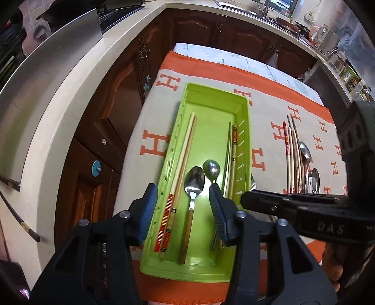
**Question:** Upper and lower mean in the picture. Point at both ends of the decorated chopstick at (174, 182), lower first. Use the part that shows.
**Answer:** (156, 252) and (193, 112)

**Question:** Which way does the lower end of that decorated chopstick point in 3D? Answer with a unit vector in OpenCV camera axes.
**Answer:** [-0.23, 0.89, -0.40]

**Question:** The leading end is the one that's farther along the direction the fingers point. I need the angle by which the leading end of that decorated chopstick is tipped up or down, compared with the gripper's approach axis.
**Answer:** 49 deg up

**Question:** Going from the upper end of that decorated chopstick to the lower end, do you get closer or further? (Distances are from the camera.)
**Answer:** closer

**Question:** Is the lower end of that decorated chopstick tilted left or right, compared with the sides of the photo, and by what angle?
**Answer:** 15 deg left

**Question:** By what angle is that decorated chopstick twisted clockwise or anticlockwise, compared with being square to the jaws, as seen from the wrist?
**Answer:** 18 deg clockwise

